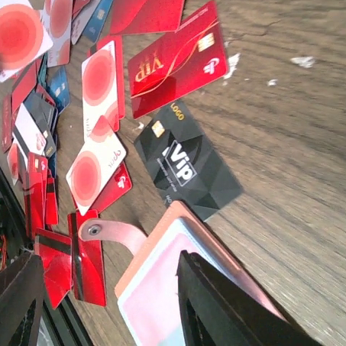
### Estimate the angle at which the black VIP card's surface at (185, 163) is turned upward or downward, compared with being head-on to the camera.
4° up.

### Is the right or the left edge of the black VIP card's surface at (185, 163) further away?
Left.

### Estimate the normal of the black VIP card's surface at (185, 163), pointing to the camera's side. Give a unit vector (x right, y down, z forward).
(-0.64, -0.04, -0.76)

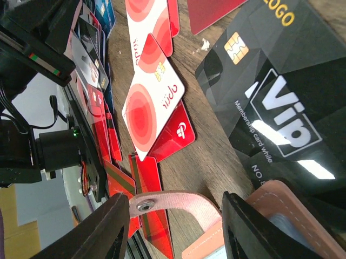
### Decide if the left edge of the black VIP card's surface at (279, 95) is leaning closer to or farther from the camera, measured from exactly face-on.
Farther.

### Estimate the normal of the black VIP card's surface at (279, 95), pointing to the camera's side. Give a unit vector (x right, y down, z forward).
(-0.82, 0.15, -0.55)

